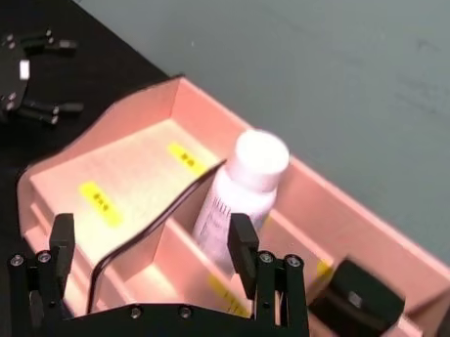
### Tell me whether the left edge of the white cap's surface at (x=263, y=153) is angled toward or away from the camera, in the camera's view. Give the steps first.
Normal (right, down, forward): x=0.26, y=-0.56, z=-0.79
Result: toward

